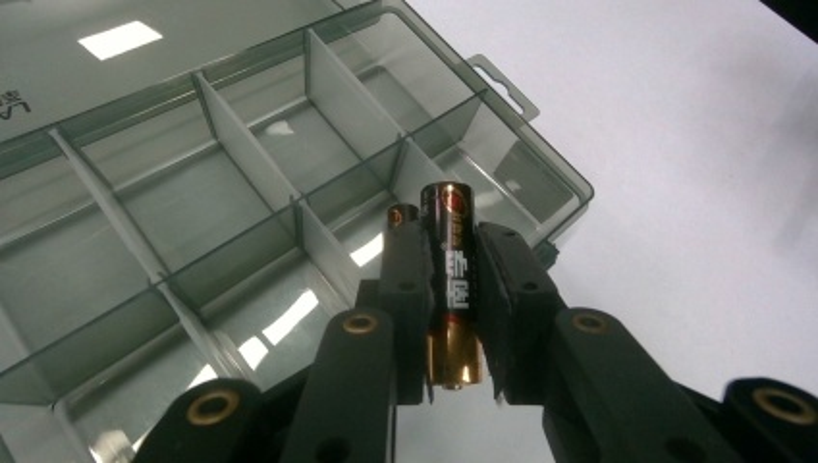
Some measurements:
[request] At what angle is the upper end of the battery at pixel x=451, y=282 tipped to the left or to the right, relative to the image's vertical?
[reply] 2° to the left.
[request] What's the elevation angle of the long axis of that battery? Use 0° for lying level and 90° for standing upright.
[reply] 3°.
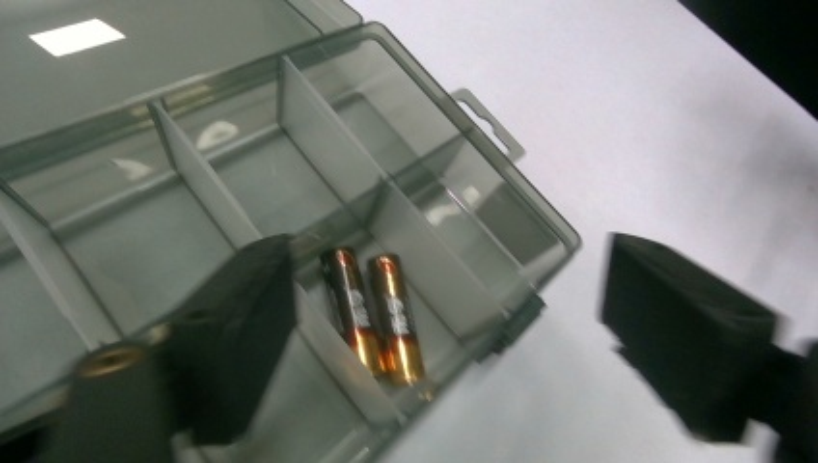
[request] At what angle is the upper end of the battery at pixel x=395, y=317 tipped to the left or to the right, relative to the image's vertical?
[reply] 11° to the left.
